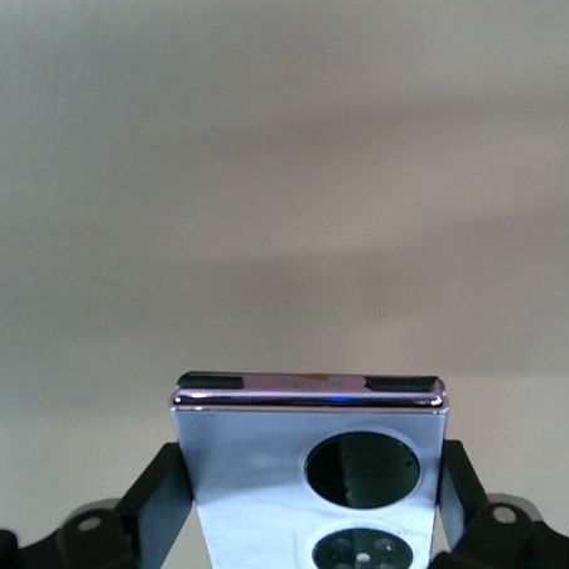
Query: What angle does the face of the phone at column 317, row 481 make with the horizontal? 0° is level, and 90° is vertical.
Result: 5°
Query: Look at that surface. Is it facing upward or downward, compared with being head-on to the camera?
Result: downward
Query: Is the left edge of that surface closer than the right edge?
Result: no
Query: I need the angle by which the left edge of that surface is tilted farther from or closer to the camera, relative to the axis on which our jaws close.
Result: farther from the camera by 3°
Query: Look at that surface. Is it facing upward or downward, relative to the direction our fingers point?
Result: downward
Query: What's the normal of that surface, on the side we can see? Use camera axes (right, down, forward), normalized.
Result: [-0.16, 0.49, -0.86]
